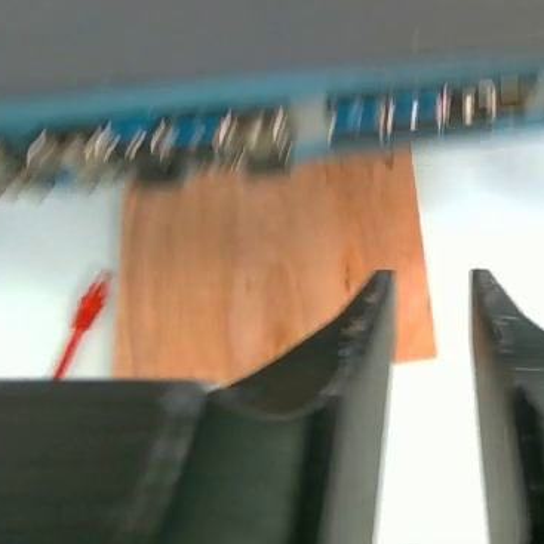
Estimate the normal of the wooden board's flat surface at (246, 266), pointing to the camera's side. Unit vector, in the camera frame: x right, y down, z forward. x=-0.15, y=-0.25, z=-0.96
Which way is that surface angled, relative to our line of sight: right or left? left
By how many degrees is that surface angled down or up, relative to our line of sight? 15° up
